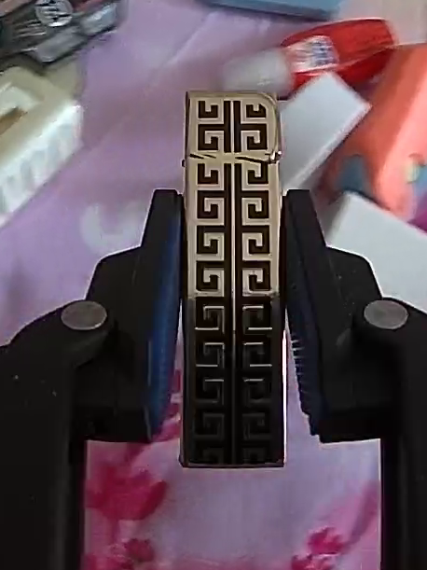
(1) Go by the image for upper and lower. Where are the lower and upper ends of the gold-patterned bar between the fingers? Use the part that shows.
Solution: (235, 467) and (231, 92)
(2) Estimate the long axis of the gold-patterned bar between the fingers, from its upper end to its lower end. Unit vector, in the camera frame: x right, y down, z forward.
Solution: (0.00, 1.00, -0.09)
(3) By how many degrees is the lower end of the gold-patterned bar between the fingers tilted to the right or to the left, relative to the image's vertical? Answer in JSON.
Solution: {"direction": "right", "degrees": 1}
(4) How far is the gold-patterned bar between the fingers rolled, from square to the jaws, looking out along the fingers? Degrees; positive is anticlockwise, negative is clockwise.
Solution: 1
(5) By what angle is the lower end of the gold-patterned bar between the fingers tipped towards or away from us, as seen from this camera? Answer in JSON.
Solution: {"direction": "towards", "degrees": 6}
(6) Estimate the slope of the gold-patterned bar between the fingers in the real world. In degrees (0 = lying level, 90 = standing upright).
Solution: 8°
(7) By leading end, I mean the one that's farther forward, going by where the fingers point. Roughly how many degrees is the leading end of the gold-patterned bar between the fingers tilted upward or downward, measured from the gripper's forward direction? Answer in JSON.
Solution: {"direction": "up", "degrees": 48}
